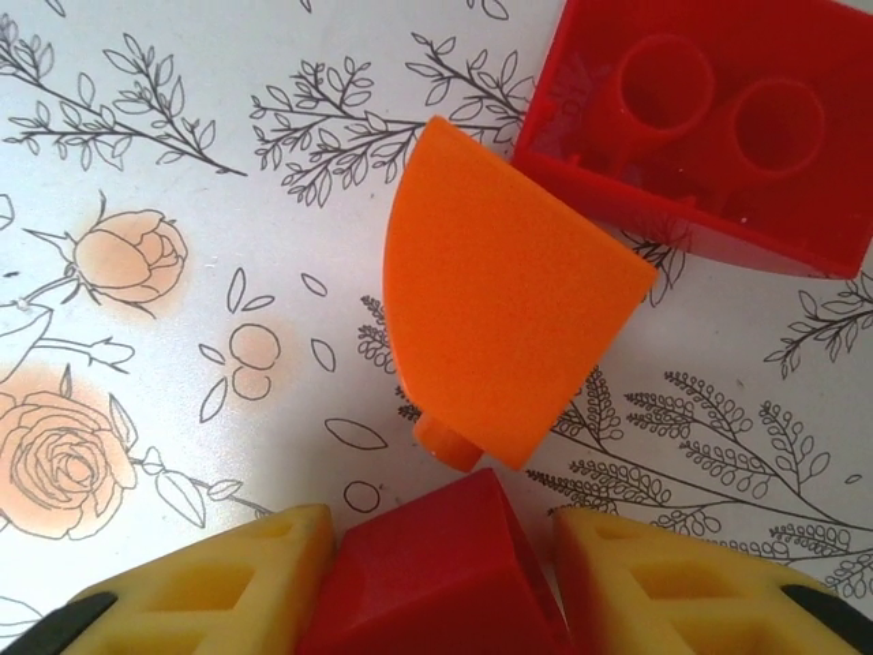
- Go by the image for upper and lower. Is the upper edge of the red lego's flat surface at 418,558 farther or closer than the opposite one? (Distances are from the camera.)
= Farther.
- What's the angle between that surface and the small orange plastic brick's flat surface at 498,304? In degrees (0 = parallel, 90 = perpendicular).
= 84 degrees.
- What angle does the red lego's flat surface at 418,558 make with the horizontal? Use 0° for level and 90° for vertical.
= 85 degrees.
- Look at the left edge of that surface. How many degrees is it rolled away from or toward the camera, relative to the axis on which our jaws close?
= Away from the camera by 23 degrees.
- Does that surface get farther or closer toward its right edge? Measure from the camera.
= Closer.
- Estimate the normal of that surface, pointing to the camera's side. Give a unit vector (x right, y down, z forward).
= [-0.41, -0.90, -0.15]
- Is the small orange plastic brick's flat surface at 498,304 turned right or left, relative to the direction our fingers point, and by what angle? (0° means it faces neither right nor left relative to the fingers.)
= Left by 1 degree.
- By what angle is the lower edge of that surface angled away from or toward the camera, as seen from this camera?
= Away from the camera by 2 degrees.
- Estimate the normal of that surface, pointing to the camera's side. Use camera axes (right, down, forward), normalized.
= [-0.03, 0.07, -1.00]
